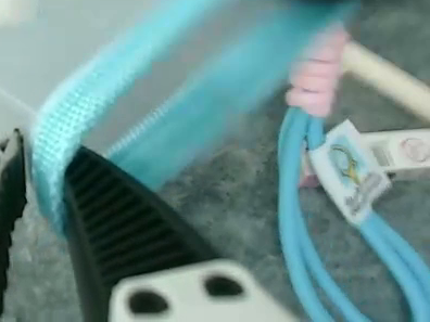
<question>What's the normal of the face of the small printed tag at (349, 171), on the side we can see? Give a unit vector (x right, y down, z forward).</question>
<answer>x=0.18, y=-0.29, z=-0.94</answer>
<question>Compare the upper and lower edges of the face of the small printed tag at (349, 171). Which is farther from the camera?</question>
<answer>upper</answer>
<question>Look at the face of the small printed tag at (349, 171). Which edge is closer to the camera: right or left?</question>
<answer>left</answer>
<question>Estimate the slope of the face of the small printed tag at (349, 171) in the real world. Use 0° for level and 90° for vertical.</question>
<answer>9°</answer>
